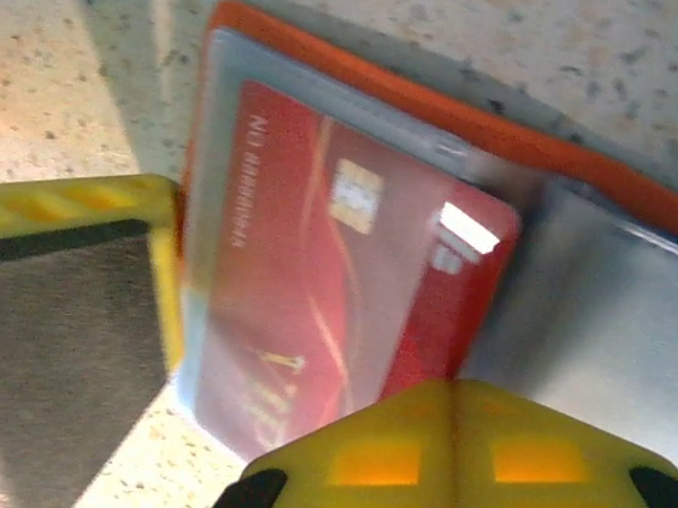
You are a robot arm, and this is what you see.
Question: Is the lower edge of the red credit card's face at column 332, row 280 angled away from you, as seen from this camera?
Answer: yes

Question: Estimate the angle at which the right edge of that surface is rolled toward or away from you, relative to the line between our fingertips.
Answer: toward by 25°

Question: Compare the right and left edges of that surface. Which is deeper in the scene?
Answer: left

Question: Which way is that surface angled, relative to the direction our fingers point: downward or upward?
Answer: up

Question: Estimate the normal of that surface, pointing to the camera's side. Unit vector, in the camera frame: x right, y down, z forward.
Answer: [-0.59, 0.33, -0.74]

